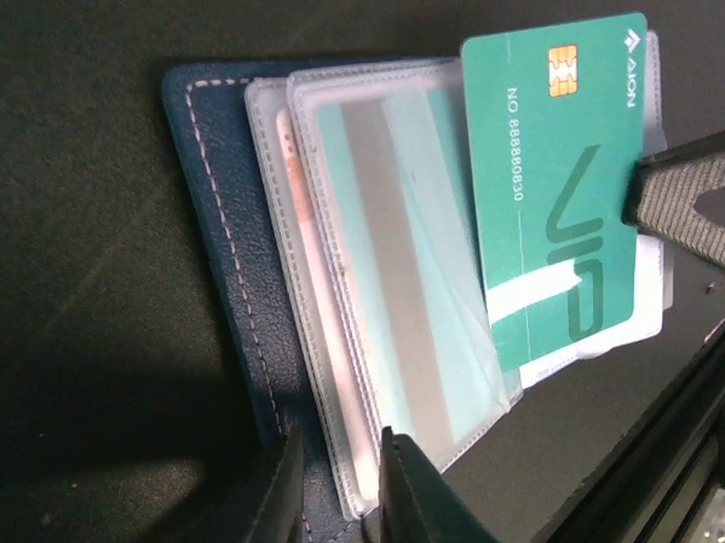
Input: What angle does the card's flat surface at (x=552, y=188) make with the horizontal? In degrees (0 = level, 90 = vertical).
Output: 20°
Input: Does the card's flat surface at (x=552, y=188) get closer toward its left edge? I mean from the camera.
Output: Yep
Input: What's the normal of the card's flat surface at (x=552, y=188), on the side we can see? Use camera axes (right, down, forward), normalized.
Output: x=0.42, y=0.22, z=-0.88
